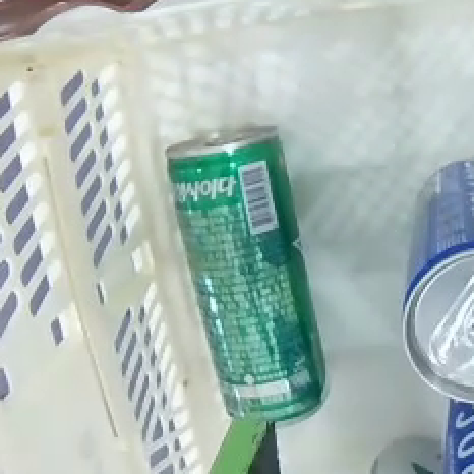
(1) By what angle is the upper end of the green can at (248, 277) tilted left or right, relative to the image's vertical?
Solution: 12 degrees left
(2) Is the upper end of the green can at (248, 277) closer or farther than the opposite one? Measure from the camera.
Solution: closer
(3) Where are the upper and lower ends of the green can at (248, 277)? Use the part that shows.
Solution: (221, 132) and (280, 421)
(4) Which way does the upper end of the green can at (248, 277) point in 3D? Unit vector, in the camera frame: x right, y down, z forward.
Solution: (-0.19, -0.95, -0.23)
